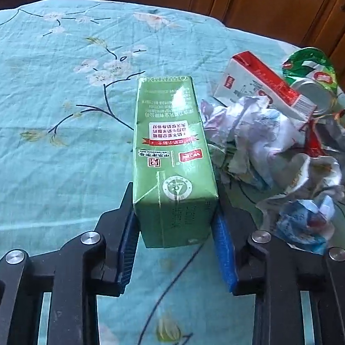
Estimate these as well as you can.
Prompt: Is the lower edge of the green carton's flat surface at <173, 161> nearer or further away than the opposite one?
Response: Nearer.

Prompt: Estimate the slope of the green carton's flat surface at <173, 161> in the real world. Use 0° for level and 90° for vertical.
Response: 15°.

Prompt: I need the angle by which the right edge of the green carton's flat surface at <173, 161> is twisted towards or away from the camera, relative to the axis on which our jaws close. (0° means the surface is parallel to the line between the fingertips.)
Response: Towards by 3°.

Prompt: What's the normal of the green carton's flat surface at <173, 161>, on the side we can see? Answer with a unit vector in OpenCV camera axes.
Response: (-0.05, -0.56, -0.82)

